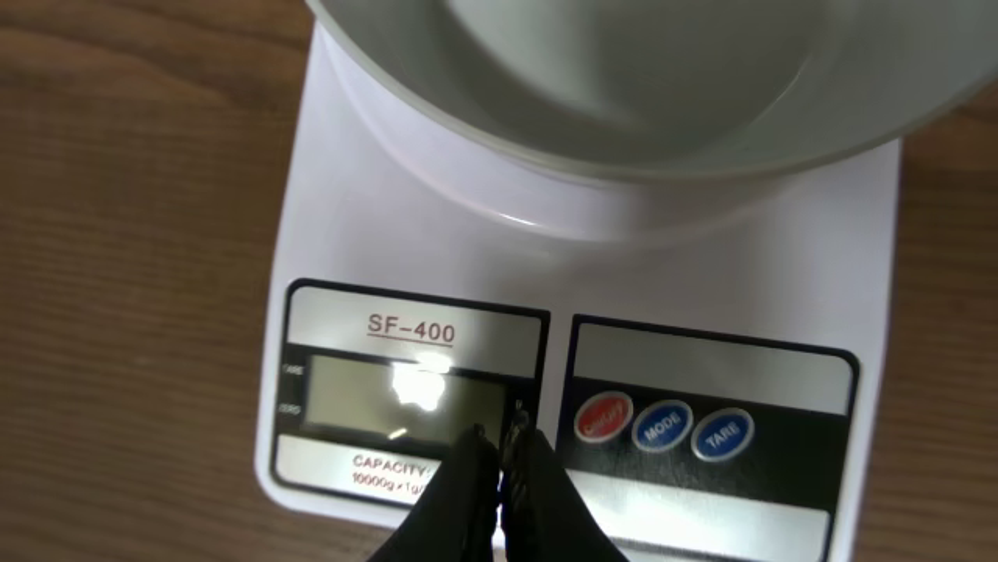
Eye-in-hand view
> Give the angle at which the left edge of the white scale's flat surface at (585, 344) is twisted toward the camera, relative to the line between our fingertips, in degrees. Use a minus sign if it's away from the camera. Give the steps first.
Normal (right, down, forward): (-0.11, 0.02, -0.99)
Line between the fingertips: (1.00, 0.01, -0.01)
Result: -6
